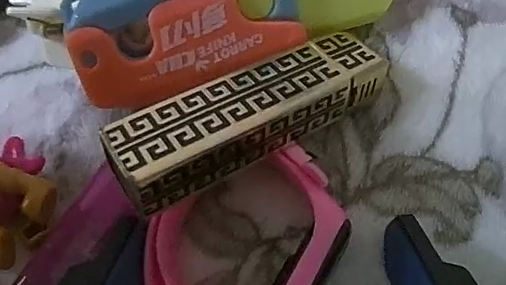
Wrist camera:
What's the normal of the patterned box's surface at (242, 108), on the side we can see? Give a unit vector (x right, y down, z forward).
(0.03, -0.66, -0.75)

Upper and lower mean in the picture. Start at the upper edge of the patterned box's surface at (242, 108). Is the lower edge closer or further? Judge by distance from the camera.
closer

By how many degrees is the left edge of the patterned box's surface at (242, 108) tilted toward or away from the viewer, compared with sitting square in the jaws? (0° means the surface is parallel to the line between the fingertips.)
toward by 2 deg

